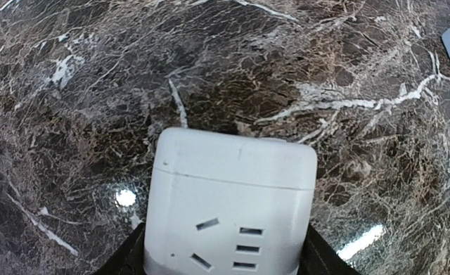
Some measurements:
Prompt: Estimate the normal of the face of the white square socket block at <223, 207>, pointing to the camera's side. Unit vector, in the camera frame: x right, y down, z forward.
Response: (-0.01, -0.06, -1.00)

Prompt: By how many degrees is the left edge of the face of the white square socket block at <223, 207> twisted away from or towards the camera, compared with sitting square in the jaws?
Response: away from the camera by 1°

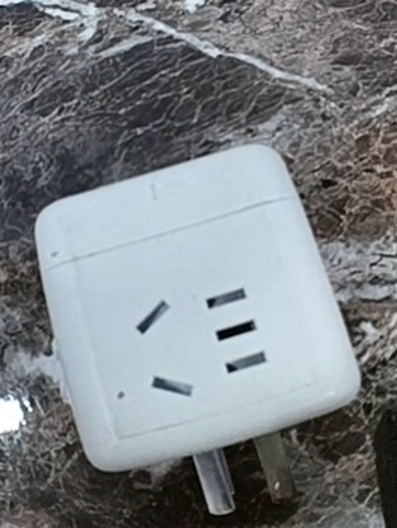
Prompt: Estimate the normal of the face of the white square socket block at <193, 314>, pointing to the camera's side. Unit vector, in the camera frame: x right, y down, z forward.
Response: (-0.04, -0.19, -0.98)

